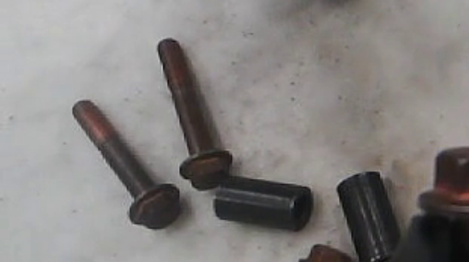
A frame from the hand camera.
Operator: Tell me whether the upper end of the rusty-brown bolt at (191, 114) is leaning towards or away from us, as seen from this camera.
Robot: Away.
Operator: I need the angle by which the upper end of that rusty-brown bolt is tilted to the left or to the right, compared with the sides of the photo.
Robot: Left by 17 deg.
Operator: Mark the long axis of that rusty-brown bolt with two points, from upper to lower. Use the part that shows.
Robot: (167, 39) and (214, 188)
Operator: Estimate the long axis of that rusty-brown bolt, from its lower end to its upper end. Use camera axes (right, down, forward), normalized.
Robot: [-0.27, -0.80, 0.54]
